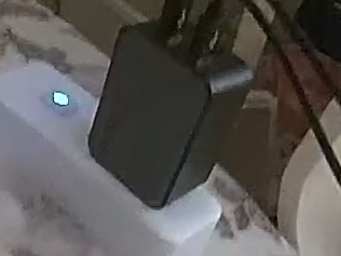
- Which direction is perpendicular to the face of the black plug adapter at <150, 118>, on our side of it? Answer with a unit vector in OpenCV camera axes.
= [-0.51, 0.29, -0.81]
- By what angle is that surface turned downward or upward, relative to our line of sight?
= 20 deg down
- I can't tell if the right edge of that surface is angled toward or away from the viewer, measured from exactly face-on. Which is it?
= toward
